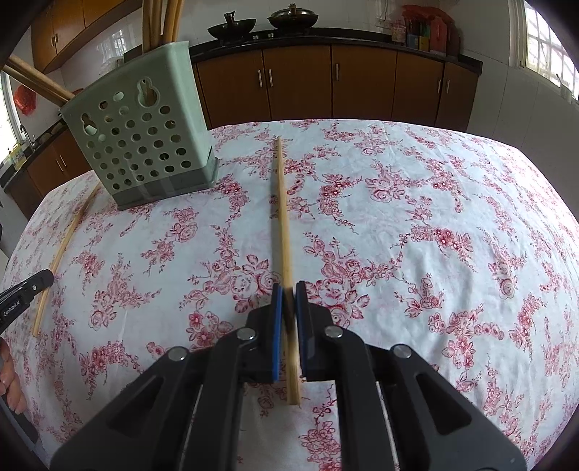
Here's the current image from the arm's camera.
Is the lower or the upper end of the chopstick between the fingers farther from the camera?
upper
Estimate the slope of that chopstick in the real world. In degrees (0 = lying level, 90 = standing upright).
0 degrees
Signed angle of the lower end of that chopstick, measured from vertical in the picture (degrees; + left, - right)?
-4
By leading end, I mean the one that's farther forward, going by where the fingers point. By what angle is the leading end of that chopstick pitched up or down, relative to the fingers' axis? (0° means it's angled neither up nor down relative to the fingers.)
35 degrees up
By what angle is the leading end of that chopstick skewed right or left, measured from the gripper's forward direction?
4 degrees left
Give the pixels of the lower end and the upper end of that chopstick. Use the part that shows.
(295, 405) and (278, 136)
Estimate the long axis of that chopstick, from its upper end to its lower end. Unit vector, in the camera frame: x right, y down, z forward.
(0.06, 0.76, -0.64)
